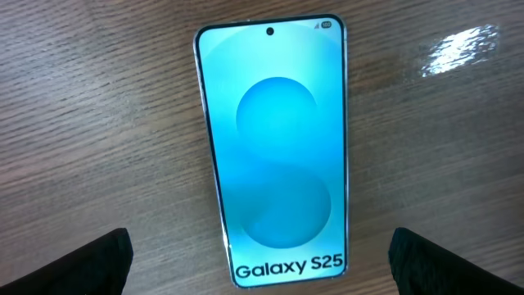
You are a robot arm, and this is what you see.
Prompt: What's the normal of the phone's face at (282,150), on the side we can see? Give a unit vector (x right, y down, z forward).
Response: x=0.09, y=0.26, z=-0.96

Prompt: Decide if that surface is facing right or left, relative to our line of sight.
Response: Right

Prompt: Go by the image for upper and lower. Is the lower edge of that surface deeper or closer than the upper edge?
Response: Deeper

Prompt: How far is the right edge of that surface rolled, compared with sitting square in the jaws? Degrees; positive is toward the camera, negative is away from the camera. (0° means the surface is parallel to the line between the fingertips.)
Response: -5

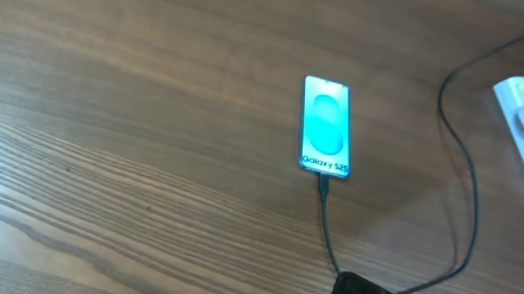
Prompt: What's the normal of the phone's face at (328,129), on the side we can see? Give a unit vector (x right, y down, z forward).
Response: x=0.41, y=-0.38, z=-0.83

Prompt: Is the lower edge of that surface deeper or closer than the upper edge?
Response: Closer

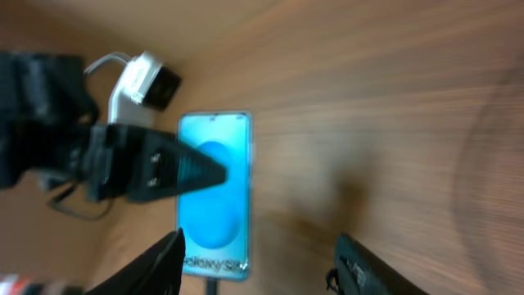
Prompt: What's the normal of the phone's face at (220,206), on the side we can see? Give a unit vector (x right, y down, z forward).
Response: x=-0.25, y=-0.08, z=-0.97

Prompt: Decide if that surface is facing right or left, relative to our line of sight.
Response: Left

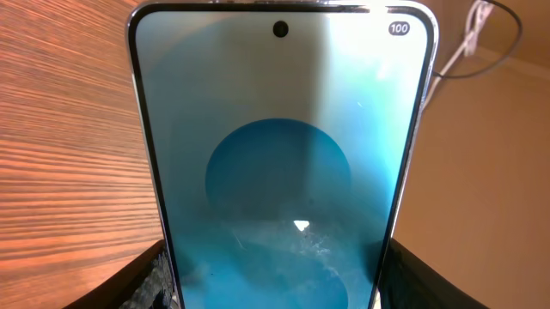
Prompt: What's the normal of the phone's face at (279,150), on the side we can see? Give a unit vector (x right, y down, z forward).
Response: x=0.03, y=0.37, z=-0.93

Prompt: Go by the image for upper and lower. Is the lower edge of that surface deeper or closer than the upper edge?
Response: Deeper

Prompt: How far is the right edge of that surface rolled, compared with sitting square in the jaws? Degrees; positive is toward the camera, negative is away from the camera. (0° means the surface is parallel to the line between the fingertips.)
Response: -2

